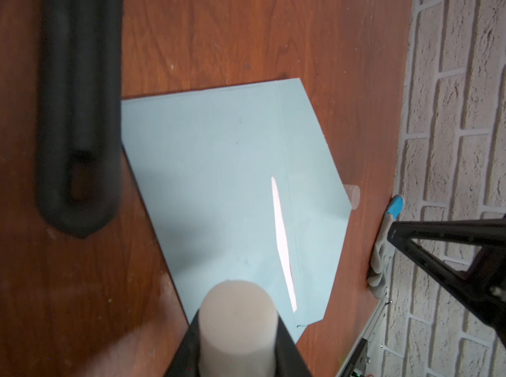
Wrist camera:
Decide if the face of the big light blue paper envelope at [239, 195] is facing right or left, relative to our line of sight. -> right
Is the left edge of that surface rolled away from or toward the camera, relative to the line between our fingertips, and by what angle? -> toward by 43°
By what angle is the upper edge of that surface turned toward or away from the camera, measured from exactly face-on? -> toward by 7°
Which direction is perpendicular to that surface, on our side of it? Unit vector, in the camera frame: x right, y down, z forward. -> [0.74, 0.07, -0.67]
